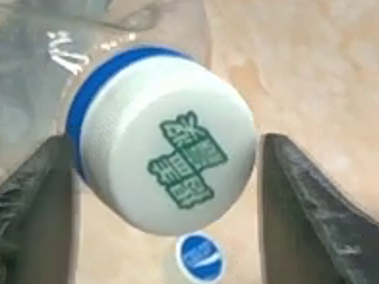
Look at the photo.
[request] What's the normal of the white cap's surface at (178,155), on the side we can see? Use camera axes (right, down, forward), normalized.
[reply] [0.33, 0.32, -0.89]
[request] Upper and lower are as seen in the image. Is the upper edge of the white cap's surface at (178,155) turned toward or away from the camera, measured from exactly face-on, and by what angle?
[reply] 21° toward.
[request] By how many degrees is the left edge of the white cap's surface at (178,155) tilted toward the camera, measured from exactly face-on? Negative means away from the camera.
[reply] 20
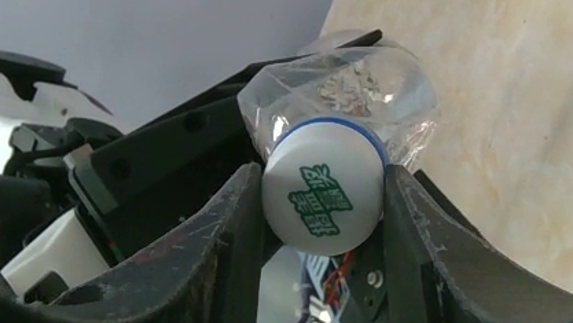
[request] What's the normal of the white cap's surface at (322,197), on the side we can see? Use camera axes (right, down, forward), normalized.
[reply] [-0.11, 0.50, -0.86]
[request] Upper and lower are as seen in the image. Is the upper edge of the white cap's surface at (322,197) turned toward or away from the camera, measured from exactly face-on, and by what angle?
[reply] 34° toward.
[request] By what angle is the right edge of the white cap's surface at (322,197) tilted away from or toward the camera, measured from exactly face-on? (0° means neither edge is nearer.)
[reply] 4° toward.
